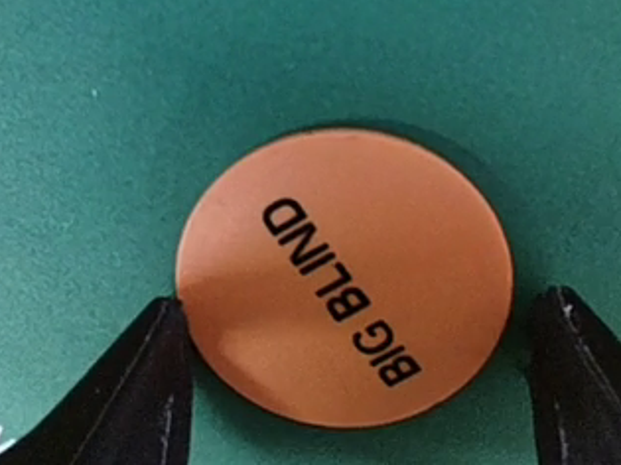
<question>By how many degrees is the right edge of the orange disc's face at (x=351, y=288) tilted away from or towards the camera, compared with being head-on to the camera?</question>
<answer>Towards the camera by 2 deg.</answer>
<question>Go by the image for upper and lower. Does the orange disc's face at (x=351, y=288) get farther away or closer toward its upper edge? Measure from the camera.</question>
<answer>Closer.</answer>
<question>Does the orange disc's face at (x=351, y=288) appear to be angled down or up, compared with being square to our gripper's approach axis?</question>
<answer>Up.</answer>
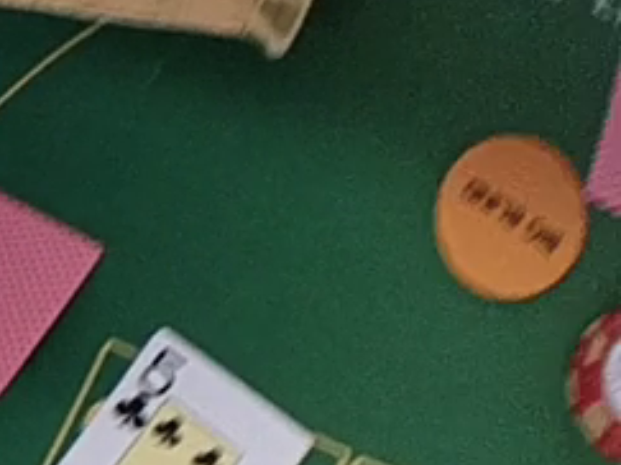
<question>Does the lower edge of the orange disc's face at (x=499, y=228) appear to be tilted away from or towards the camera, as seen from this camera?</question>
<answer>Towards the camera.</answer>
